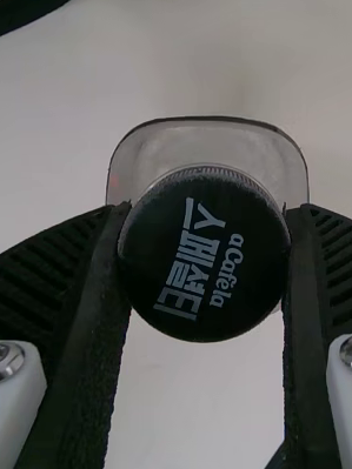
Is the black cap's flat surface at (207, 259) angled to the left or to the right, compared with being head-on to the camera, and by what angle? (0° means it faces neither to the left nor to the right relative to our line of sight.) 4 deg left
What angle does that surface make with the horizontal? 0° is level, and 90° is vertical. 19 deg
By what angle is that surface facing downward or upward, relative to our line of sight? 21 deg down
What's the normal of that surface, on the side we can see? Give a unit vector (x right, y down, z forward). (-0.13, 0.31, -0.94)
